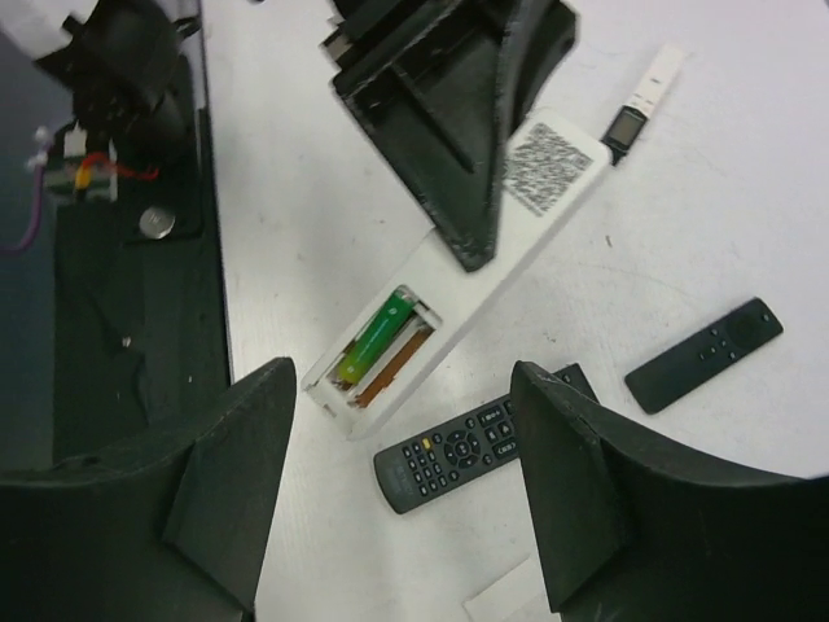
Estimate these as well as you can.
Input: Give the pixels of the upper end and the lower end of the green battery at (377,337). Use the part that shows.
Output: (409,292) and (344,382)
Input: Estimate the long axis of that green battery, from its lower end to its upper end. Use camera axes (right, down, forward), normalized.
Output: [0.58, -0.80, -0.15]
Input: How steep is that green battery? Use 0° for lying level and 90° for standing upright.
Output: 26 degrees
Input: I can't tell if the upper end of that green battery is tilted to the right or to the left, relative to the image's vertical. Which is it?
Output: right
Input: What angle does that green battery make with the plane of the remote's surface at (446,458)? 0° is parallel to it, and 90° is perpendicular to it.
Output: 29 degrees
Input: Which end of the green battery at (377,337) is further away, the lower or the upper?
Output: lower
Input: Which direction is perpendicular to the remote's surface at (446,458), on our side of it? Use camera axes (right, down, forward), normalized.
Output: [0.10, -0.36, -0.93]
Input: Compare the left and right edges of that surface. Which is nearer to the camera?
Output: left
